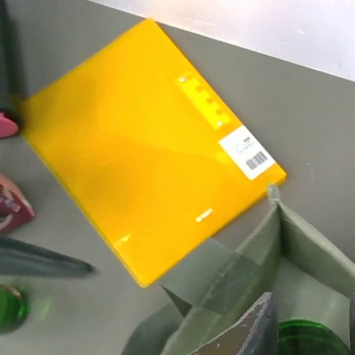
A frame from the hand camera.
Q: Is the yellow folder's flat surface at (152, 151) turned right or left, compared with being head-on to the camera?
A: left
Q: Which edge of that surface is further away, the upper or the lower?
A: upper
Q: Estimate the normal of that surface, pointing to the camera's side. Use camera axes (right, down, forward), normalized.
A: (-0.30, -0.33, -0.90)
